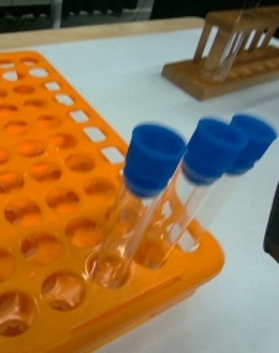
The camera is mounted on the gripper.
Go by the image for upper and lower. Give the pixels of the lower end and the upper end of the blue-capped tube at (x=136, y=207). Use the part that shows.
(x=109, y=289) and (x=162, y=126)
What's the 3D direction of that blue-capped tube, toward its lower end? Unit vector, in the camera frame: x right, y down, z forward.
x=-0.20, y=0.68, z=0.71
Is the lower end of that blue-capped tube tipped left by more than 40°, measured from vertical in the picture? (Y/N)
N
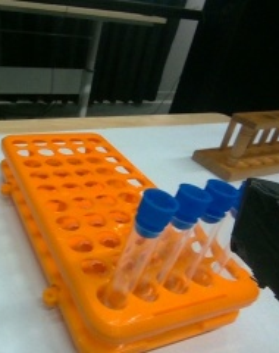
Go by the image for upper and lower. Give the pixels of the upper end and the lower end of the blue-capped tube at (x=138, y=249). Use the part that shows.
(x=164, y=192) and (x=111, y=308)
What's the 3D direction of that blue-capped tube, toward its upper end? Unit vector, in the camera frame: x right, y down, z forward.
x=0.27, y=-0.76, z=-0.58
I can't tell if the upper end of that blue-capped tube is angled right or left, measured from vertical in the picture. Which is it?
right
